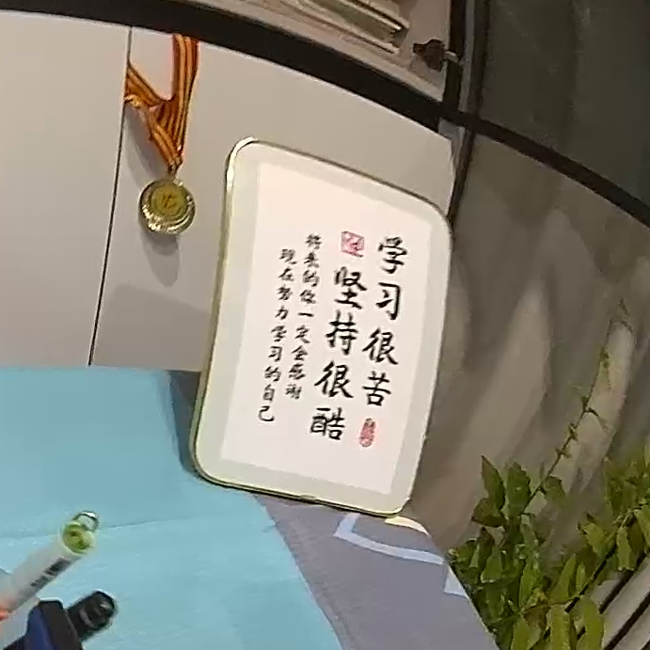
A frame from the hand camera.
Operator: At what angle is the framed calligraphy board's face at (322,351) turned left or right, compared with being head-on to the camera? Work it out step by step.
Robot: Normal (right, down, forward): [0.43, -0.01, -0.90]
Result: 25° right
